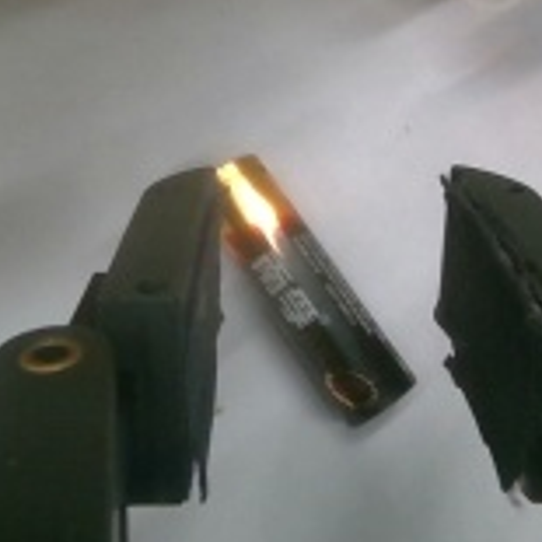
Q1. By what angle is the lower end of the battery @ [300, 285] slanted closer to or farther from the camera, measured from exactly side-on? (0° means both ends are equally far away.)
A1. Closer by 7 degrees

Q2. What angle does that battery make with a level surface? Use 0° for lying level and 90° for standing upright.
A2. 0 degrees

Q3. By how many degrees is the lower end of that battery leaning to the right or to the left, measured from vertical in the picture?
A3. Right by 32 degrees

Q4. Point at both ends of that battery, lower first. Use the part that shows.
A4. [379, 413] and [225, 163]

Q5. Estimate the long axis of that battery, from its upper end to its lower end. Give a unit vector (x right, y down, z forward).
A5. [0.52, 0.84, -0.15]

